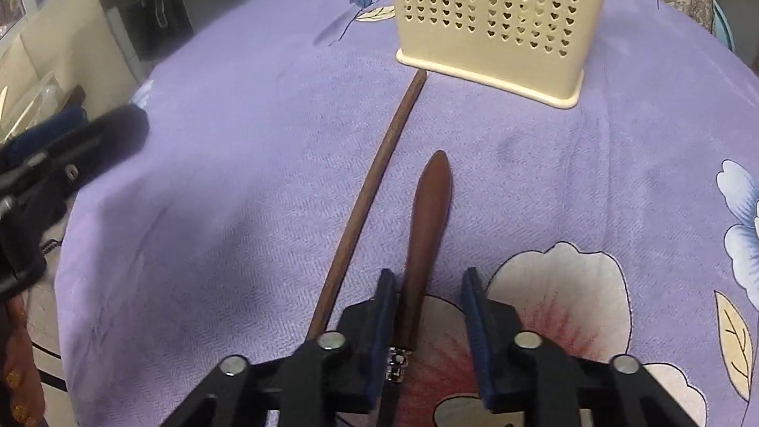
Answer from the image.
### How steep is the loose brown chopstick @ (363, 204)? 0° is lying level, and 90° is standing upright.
1°

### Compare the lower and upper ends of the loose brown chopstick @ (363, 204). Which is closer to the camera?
lower

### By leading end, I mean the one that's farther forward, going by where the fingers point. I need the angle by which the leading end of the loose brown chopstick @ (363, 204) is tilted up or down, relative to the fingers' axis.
up by 41°

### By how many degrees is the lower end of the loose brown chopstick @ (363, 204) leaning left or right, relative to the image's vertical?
left by 22°

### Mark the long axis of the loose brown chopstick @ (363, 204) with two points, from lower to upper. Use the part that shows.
(312, 341) and (422, 69)

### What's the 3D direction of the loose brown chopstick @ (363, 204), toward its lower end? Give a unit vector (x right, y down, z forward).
[-0.31, 0.83, -0.46]

